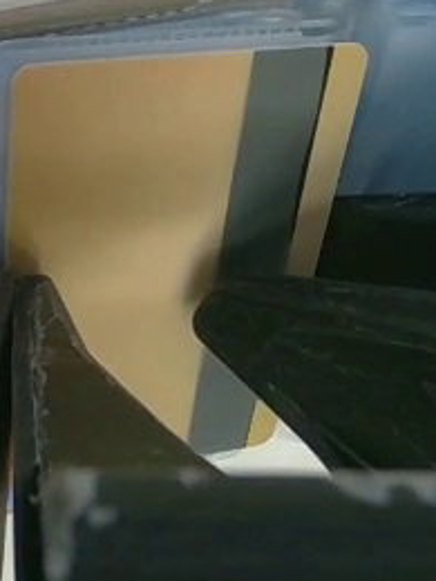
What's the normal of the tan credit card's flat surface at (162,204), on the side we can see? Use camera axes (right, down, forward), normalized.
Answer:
x=0.38, y=0.61, z=-0.70
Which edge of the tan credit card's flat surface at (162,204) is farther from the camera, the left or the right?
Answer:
The right edge
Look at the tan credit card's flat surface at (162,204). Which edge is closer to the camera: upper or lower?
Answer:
The upper edge
